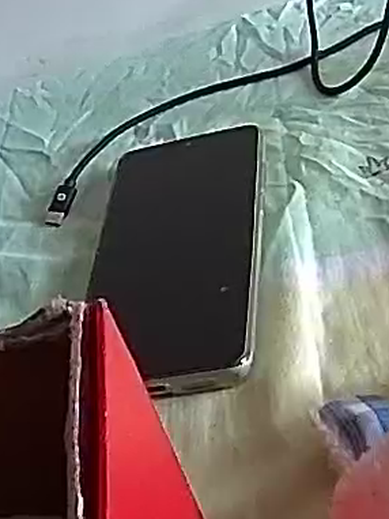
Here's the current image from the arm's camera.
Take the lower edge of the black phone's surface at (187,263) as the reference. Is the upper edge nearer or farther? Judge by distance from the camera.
Farther.

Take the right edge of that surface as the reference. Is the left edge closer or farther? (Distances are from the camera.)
Farther.

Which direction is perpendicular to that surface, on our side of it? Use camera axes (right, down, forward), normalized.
(-0.29, -0.75, -0.59)

